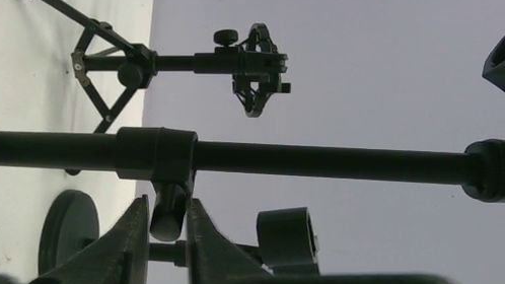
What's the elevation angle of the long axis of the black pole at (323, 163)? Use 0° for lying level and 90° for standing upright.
88 degrees
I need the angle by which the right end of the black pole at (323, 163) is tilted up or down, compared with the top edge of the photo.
3 degrees down
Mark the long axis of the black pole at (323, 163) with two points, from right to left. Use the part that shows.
(482, 171) and (193, 156)
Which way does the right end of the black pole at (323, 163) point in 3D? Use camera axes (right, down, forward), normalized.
(1.00, 0.05, 0.07)
